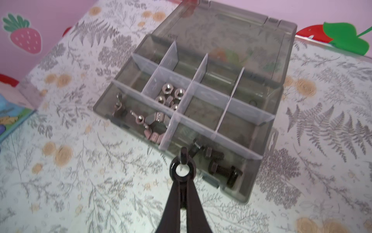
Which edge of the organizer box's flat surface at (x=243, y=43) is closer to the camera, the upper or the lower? lower
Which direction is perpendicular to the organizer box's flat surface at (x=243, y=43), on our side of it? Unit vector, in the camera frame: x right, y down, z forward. x=-0.06, y=-0.33, z=-0.94
